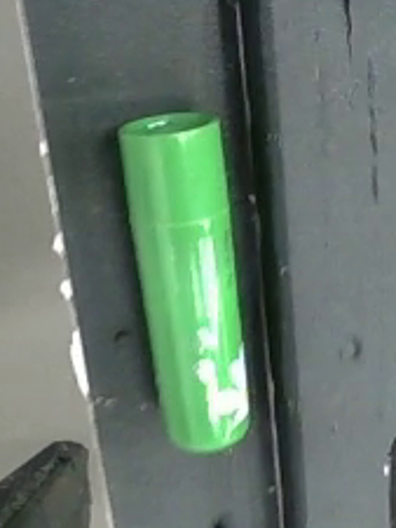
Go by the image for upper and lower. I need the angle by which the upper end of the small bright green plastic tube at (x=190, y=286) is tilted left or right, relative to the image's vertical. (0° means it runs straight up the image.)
9° left
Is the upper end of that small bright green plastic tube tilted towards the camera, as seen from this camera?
Yes
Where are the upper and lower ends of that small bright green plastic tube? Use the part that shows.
(x=164, y=114) and (x=215, y=453)
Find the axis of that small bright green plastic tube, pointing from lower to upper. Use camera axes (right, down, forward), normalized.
[-0.13, -0.92, -0.36]
